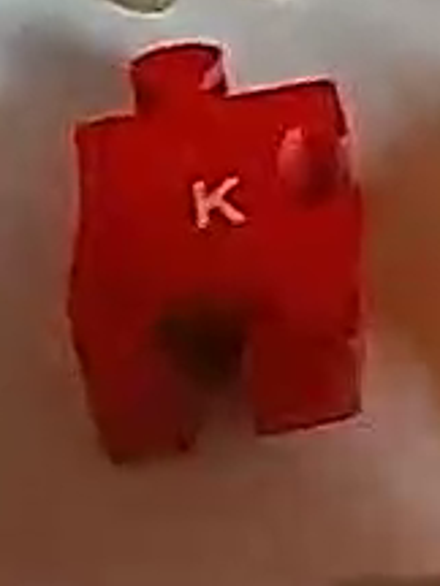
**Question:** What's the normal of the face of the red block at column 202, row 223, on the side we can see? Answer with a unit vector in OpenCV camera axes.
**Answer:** x=-0.03, y=-0.55, z=-0.84

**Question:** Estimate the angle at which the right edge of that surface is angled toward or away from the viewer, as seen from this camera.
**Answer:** toward by 3 deg

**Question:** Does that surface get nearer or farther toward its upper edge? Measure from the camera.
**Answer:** farther

